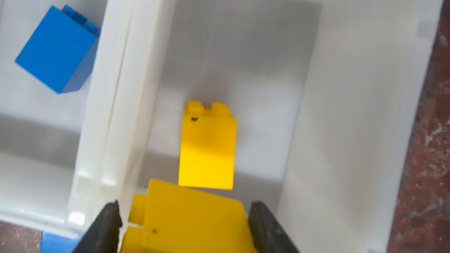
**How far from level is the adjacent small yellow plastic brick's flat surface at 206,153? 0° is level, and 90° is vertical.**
1°

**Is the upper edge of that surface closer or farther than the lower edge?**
closer

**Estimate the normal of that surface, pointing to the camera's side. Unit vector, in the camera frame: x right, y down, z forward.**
(0.14, 0.21, -0.97)

